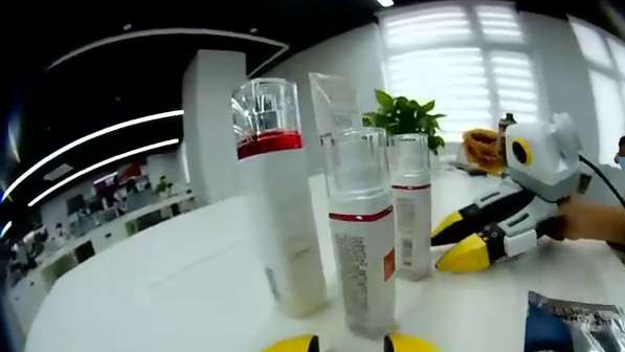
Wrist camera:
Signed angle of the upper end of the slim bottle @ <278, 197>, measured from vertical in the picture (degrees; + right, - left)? -10
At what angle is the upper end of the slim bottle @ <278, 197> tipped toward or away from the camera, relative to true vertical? 3 deg away from the camera.
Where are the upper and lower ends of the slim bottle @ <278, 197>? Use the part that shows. <263, 78> and <305, 315>
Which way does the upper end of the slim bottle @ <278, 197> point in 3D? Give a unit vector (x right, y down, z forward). [-0.15, -0.99, -0.04]
